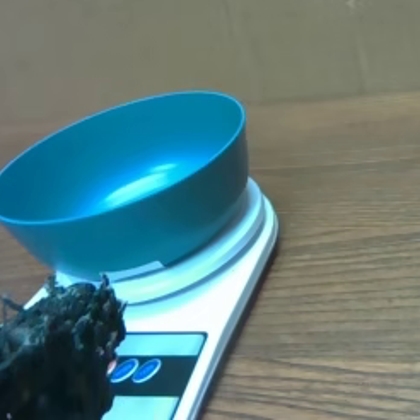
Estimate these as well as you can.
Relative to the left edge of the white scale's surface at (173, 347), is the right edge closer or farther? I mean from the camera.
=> Closer.
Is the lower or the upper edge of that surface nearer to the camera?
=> Lower.
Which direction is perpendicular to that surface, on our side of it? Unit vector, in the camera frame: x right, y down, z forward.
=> (-0.33, -0.74, -0.59)
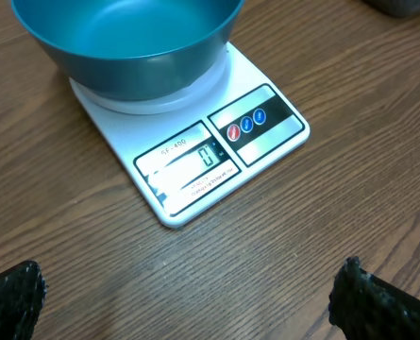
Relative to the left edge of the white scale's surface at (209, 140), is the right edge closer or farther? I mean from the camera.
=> Farther.
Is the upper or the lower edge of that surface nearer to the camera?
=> Lower.
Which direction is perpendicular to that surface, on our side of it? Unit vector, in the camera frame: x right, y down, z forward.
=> (0.13, -0.37, -0.92)
